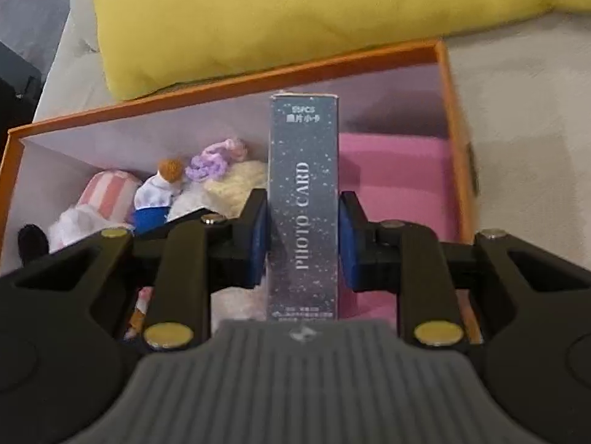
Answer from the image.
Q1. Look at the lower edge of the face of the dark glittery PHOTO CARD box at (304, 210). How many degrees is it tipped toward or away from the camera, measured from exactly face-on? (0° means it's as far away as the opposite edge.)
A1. toward the camera by 3°

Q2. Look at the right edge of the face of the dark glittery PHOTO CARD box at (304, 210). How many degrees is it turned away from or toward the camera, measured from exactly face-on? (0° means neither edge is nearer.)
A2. toward the camera by 2°

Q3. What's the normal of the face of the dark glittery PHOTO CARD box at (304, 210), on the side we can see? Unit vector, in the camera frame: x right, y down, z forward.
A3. [-0.05, -0.02, -1.00]

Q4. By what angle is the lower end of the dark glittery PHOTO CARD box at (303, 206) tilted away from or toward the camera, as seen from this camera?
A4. toward the camera by 4°

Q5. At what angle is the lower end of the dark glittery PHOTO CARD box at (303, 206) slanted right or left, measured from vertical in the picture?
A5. 0°

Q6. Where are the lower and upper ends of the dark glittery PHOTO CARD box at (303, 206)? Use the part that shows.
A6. (304, 320) and (302, 92)

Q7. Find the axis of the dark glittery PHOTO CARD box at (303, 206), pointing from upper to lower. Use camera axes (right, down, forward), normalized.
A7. [0.00, 1.00, -0.03]

